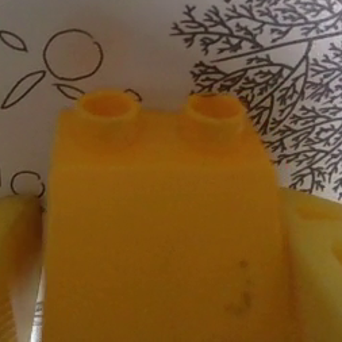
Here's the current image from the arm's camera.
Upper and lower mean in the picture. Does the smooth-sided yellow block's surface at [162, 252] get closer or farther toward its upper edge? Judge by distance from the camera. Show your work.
Normal (right, down, forward): x=0.13, y=0.20, z=-0.97
Result: closer

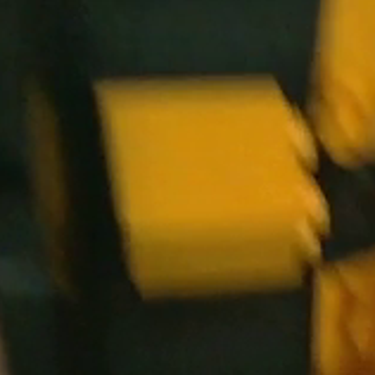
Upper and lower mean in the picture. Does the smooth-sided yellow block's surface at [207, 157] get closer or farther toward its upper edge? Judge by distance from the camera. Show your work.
Normal (right, down, forward): x=0.01, y=-0.46, z=-0.89
Result: farther

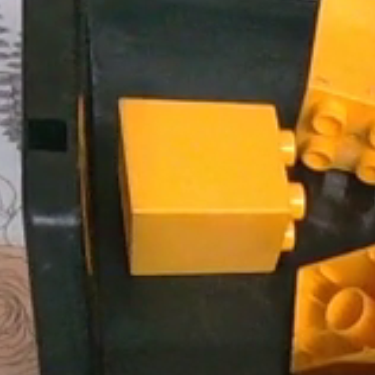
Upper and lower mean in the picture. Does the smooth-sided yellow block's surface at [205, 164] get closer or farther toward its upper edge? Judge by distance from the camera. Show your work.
Normal (right, down, forward): x=0.09, y=-0.52, z=-0.85
Result: farther

